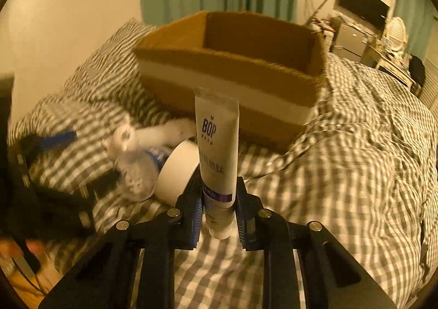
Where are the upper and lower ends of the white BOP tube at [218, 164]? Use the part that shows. [215, 88] and [221, 239]
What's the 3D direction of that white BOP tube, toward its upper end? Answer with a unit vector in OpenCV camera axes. [-0.03, -0.86, -0.52]
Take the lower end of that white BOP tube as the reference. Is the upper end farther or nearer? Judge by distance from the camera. Nearer.
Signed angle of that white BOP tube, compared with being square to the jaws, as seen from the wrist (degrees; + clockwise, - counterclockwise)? -2
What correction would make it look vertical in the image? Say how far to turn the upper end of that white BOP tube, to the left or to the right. Turn it right by 2 degrees.
